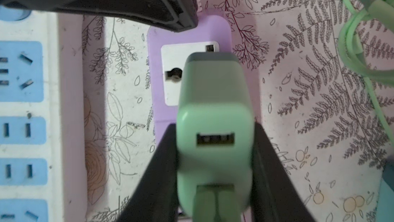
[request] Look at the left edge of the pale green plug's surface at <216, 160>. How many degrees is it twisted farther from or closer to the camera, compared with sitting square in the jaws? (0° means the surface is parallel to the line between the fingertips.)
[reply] Closer by 1 degree.
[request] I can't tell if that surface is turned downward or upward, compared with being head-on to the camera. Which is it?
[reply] Down.
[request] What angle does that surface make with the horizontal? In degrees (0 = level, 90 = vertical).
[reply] 3 degrees.
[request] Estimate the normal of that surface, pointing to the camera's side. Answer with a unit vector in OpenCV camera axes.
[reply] [-0.04, 0.51, -0.86]
